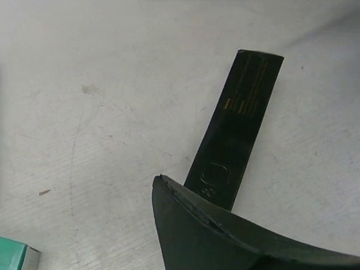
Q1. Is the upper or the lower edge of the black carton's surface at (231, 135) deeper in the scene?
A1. Upper

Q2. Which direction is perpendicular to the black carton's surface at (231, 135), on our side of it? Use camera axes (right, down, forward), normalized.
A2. (0.08, -0.43, -0.90)

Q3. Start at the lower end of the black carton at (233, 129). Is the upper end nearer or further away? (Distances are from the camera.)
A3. Further away

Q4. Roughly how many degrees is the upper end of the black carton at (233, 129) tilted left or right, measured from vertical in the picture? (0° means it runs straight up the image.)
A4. 21° right

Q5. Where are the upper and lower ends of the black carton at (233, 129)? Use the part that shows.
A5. (263, 52) and (205, 201)

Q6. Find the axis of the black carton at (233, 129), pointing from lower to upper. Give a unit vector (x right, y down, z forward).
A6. (0.36, -0.83, 0.43)

